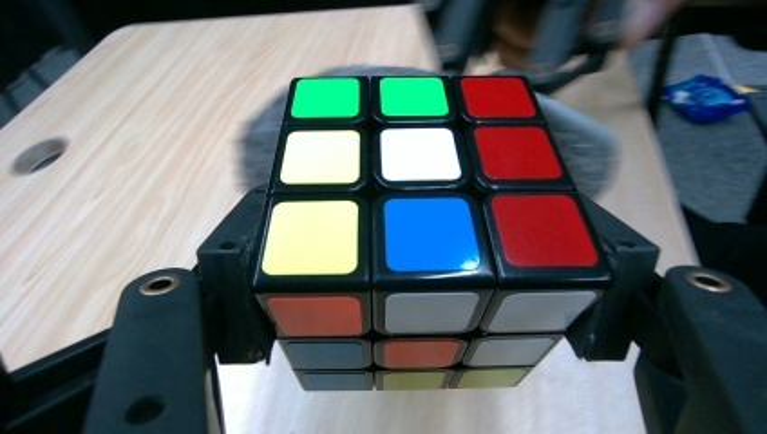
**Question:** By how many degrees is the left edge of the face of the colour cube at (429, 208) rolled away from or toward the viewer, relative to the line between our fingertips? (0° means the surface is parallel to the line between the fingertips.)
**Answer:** 1 degree toward the viewer.

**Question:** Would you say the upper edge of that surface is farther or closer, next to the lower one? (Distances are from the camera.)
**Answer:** Farther.

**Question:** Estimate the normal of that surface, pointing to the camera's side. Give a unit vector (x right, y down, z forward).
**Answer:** (0.01, -0.51, -0.86)

